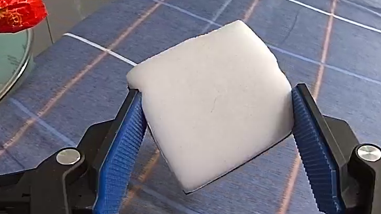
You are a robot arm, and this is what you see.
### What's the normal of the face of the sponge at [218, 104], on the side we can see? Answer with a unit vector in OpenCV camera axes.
(-0.06, -0.32, -0.95)

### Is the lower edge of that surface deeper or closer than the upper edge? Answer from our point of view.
closer

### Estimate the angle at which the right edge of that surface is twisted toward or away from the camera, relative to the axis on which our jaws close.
0°

